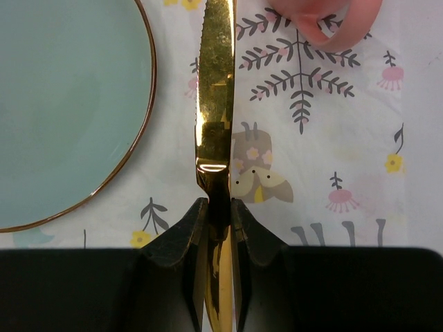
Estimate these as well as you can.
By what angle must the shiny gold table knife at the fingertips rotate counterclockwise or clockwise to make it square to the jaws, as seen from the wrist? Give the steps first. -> Ends: upper (213, 0); lower (219, 331)
Axis, lower to upper (right, down, forward): (-0.01, -0.99, -0.10)
Fingers: (0.00, -0.76, 0.65)
Result: Turn it 1 degree clockwise.
